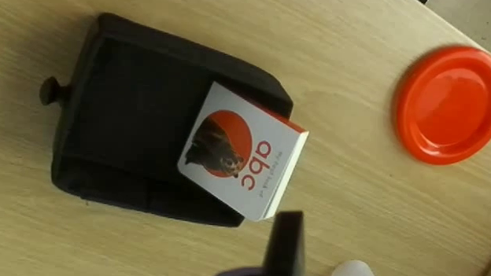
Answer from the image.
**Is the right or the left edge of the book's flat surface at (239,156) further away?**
the left edge

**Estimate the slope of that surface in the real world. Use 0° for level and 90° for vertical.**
51 deg

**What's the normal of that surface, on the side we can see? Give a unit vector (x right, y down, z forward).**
x=-0.58, y=0.00, z=-0.81

